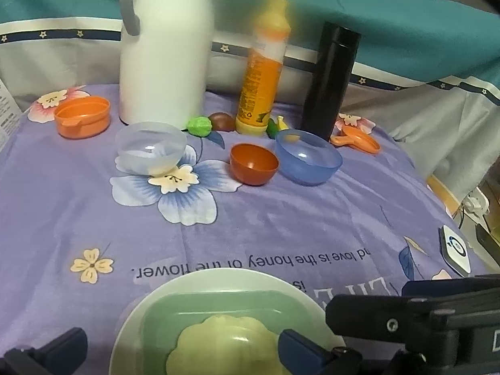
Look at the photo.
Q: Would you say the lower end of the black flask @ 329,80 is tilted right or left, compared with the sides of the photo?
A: Left
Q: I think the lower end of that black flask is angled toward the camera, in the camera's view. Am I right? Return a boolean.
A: False
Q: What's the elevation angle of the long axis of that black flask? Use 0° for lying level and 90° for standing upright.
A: 87°
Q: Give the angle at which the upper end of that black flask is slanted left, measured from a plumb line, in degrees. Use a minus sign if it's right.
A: 2
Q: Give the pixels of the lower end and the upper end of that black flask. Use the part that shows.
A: 313,135 and 342,26
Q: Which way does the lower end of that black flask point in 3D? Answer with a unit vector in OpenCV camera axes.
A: [-0.21, 0.80, 0.56]
